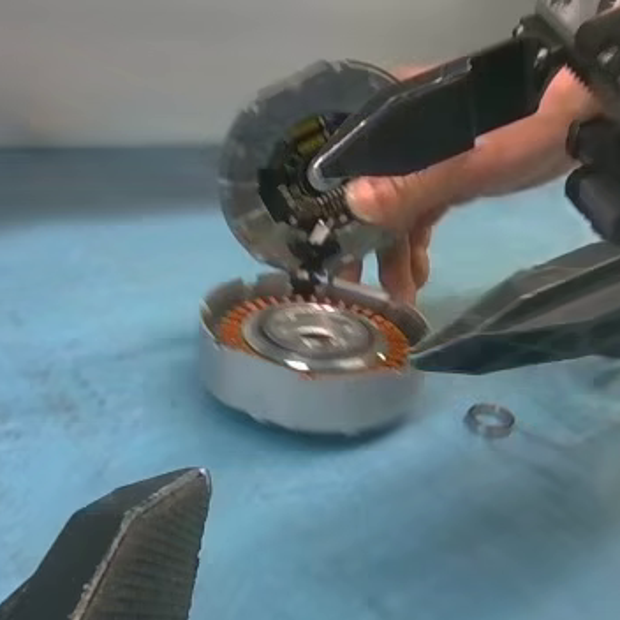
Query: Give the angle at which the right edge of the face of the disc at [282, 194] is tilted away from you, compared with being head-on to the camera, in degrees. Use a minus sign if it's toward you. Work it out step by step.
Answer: Normal (right, down, forward): x=-0.15, y=0.53, z=-0.83
Result: -11
